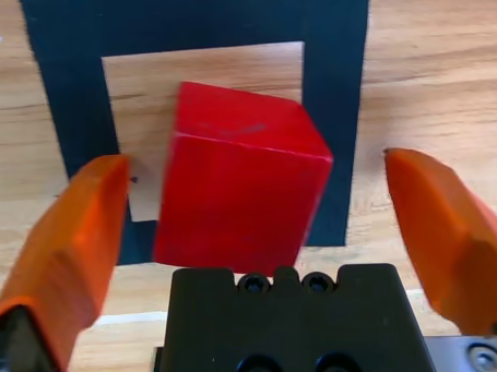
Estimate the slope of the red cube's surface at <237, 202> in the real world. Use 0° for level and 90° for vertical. 3 degrees
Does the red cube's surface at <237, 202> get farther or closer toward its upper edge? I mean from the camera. closer
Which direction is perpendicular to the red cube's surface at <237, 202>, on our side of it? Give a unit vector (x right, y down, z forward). (0.04, 0.53, -0.85)
